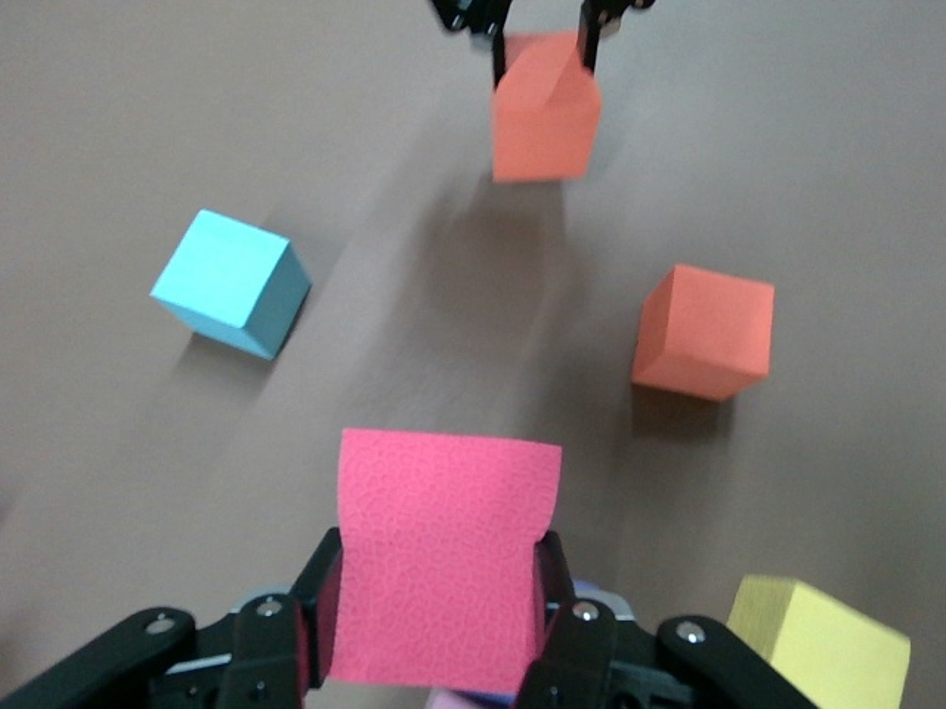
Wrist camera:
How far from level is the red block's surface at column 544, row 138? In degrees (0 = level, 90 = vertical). 87°
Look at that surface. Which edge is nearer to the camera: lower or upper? upper
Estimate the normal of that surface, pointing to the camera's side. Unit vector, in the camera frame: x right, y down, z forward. (0.05, 0.93, -0.37)
